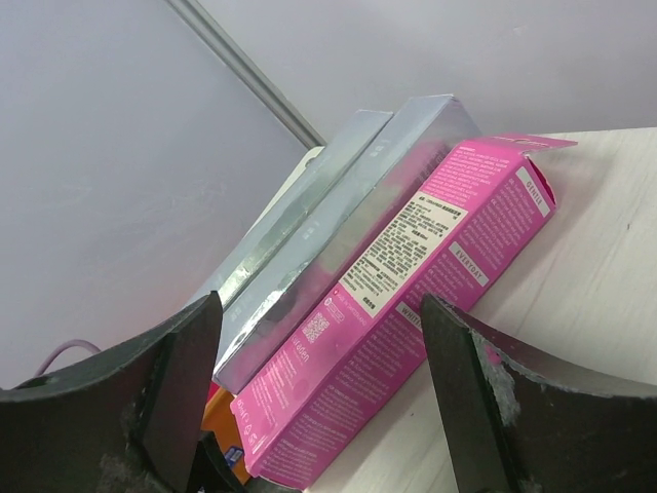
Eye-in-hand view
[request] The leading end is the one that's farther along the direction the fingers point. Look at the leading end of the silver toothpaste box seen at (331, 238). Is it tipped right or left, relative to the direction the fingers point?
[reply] right
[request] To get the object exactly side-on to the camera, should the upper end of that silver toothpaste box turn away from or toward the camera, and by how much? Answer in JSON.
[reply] {"turn": "toward", "degrees": 4}
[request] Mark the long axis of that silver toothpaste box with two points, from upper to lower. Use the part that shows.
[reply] (453, 96) and (211, 377)
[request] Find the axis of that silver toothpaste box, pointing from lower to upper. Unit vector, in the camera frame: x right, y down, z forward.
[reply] x=0.65, y=-0.76, z=0.03
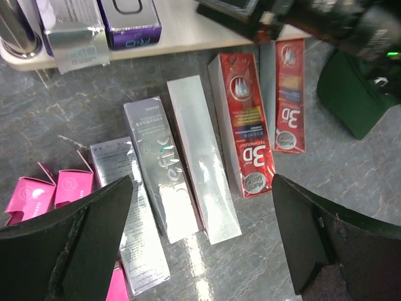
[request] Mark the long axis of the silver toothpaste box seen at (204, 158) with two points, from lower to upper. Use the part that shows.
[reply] (225, 240) and (183, 77)
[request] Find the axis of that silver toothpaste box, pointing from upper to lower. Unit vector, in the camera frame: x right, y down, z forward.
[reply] x=0.25, y=0.97, z=-0.02
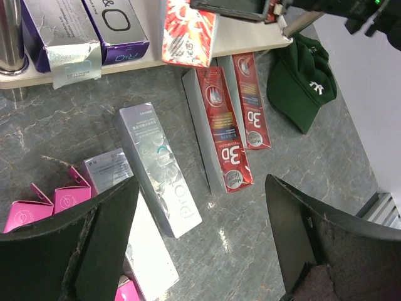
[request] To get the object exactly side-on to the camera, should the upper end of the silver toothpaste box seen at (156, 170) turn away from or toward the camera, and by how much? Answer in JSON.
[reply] {"turn": "none", "degrees": 0}
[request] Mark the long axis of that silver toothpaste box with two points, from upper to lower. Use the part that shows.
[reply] (129, 105) and (184, 234)
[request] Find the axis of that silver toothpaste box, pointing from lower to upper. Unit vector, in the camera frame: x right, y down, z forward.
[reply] x=-0.39, y=-0.92, z=0.00
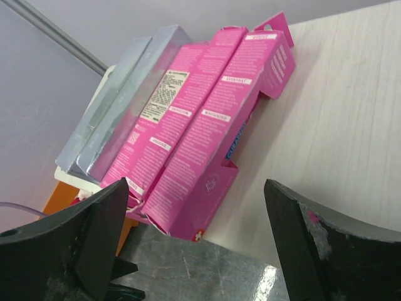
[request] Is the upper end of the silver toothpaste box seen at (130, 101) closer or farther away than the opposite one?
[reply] farther away
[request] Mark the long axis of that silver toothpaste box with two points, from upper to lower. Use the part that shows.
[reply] (177, 24) and (85, 177)
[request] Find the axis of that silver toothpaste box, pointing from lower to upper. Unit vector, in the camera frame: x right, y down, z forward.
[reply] x=0.46, y=-0.87, z=0.15
